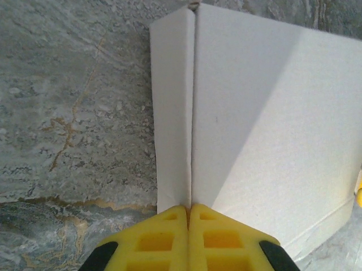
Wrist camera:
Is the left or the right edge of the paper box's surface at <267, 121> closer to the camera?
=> The left edge.
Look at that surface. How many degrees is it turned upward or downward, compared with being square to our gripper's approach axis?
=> Upward by 6 degrees.
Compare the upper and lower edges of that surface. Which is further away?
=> The lower edge.
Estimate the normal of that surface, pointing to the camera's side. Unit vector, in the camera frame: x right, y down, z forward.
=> [0.56, 0.27, -0.78]
